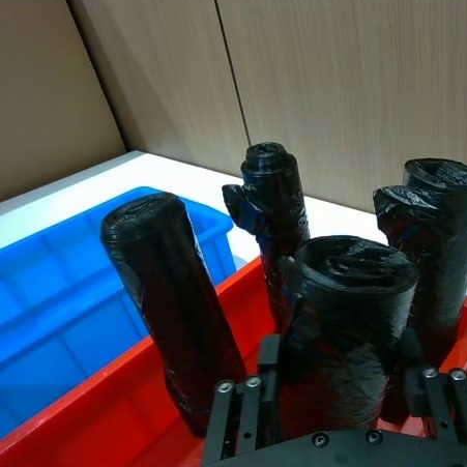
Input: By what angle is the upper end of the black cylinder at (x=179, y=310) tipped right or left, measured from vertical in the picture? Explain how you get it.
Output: Ends: upper (x=135, y=199); lower (x=225, y=424)
Result: left by 22°
